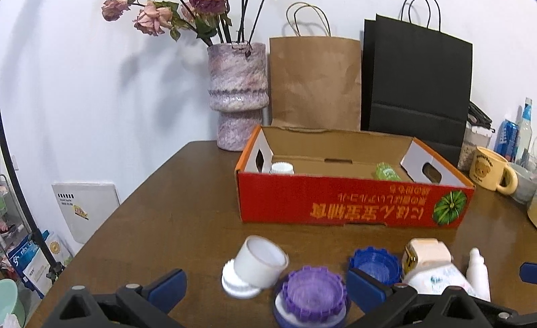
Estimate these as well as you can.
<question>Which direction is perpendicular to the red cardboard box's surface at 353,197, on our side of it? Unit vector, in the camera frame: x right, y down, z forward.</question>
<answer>x=-0.07, y=0.43, z=-0.90</answer>
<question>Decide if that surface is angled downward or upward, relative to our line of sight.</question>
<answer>downward</answer>
